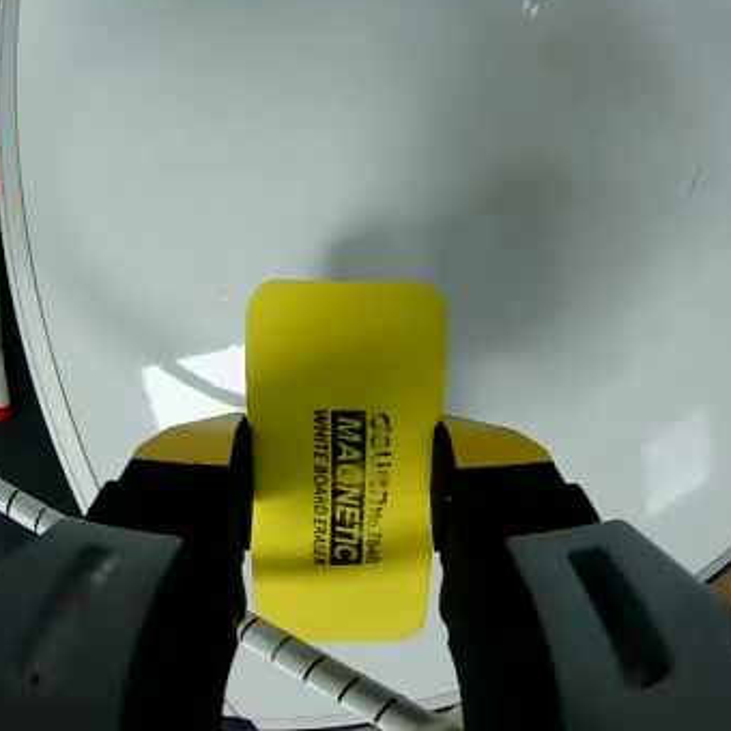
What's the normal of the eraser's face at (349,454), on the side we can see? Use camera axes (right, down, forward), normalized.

(0.09, 0.05, -0.99)

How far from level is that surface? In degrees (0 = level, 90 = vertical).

9°

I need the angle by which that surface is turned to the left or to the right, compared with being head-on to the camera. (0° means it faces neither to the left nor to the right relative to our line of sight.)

3° to the right

